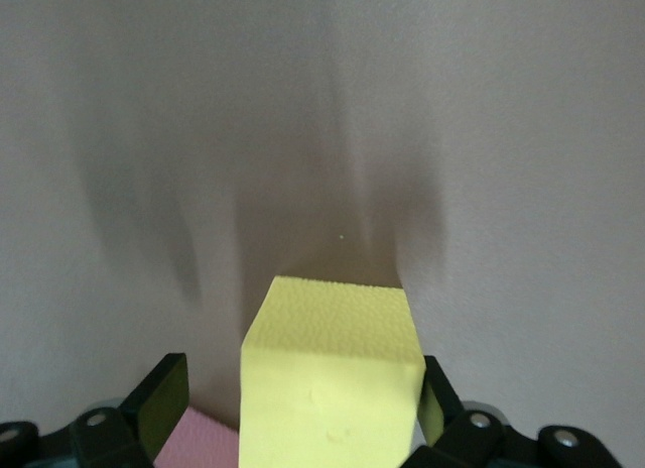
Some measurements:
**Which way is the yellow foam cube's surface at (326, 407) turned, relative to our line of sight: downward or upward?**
downward

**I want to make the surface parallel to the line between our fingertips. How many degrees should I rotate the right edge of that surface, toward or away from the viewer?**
turn it away from the viewer by 3°

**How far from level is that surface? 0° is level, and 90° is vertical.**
1°

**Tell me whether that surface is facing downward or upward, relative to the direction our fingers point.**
downward

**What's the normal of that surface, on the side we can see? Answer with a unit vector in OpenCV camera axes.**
(-0.07, 0.25, -0.96)

